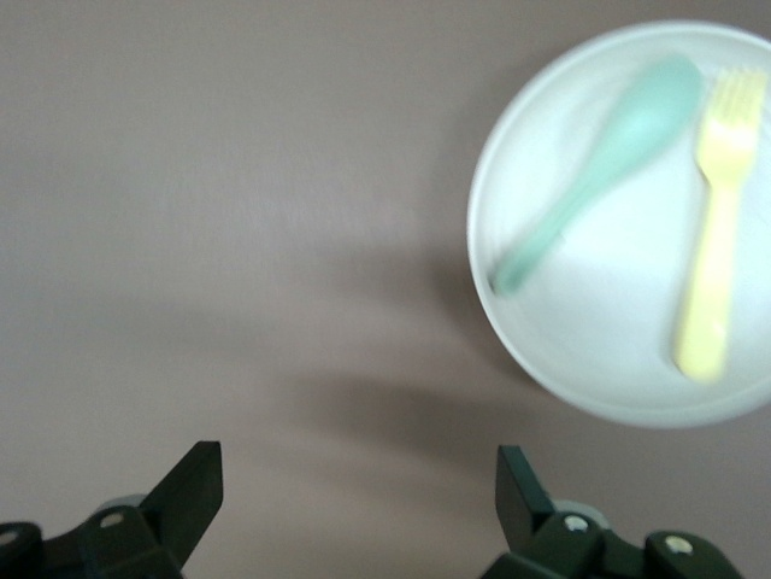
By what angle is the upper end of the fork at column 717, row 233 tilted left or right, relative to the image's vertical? Right by 9 degrees.
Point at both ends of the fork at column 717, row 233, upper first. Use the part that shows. column 743, row 68 and column 695, row 380
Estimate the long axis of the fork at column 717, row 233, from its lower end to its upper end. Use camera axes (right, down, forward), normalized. x=0.11, y=-0.99, z=-0.05
